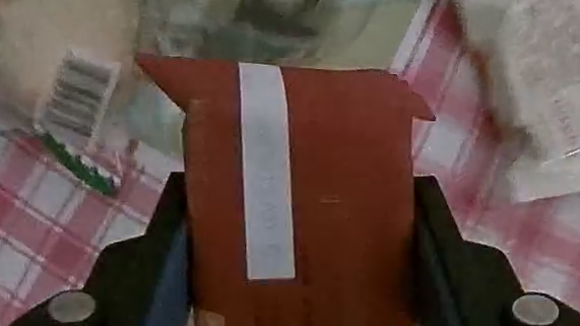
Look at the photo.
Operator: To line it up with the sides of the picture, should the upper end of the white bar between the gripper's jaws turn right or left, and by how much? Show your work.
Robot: Ends: upper (262, 62); lower (270, 280)
Result: turn it right by 2°
